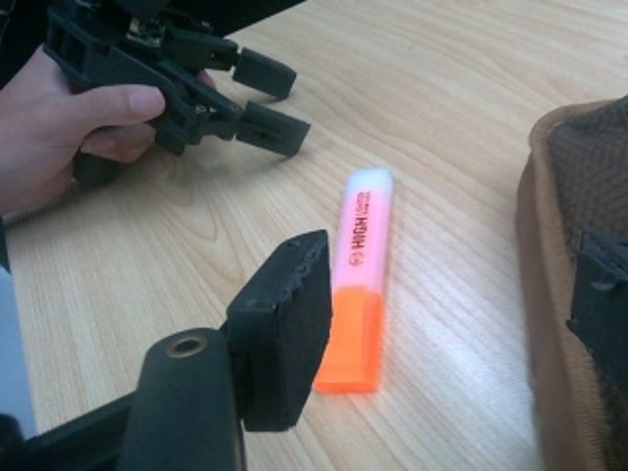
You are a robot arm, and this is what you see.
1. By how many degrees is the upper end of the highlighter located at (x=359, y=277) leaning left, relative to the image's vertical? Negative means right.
-4
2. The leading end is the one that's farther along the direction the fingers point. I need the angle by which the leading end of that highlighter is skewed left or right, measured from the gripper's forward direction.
1° left.
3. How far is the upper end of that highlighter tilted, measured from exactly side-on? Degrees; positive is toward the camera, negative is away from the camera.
-36
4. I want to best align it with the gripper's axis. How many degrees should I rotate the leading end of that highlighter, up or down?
Turn it 33° down.
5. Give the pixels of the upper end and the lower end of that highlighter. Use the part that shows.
(x=368, y=165) and (x=350, y=395)
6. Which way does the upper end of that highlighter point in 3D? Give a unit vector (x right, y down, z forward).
x=0.13, y=-0.78, z=0.61
